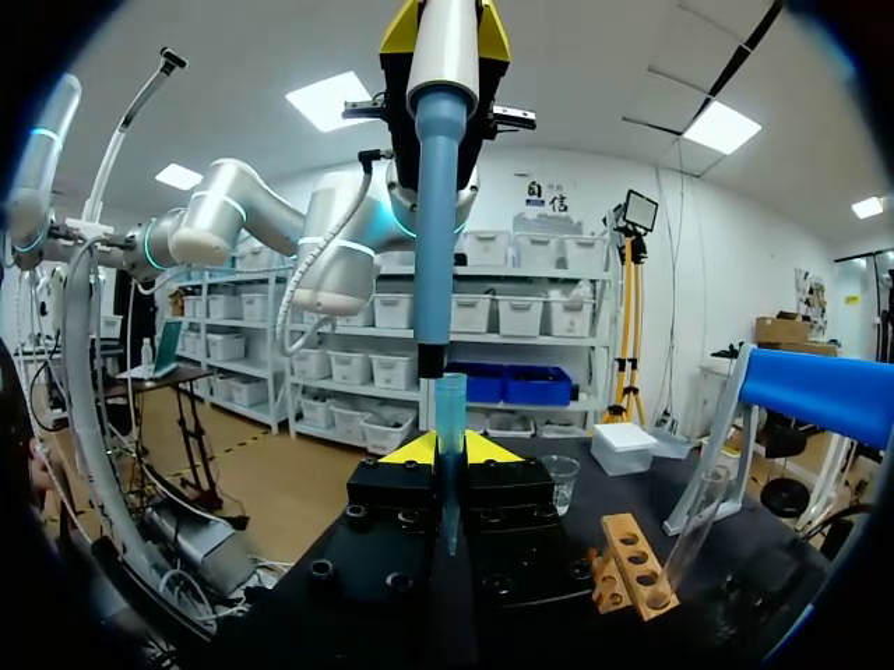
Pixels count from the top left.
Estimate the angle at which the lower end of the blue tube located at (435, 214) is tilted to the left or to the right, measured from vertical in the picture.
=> Left by 2°
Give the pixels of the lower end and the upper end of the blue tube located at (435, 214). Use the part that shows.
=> (432, 344) and (441, 86)
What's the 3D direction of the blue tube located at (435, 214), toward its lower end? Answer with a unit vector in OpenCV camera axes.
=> (-0.02, 1.00, 0.06)
